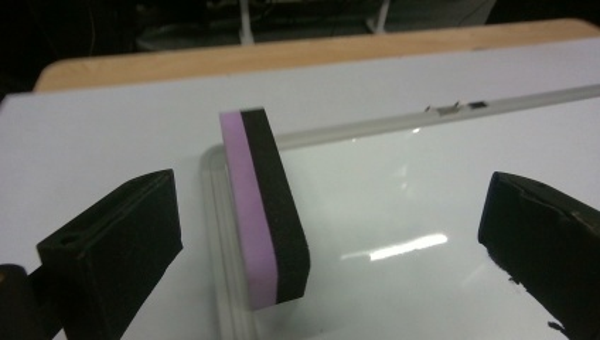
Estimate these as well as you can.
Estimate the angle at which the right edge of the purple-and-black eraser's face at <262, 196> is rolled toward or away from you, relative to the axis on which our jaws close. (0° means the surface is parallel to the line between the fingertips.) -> 1° toward
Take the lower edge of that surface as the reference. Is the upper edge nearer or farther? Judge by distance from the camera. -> Farther
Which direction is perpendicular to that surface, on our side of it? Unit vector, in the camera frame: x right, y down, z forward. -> x=-0.02, y=-0.65, z=-0.76
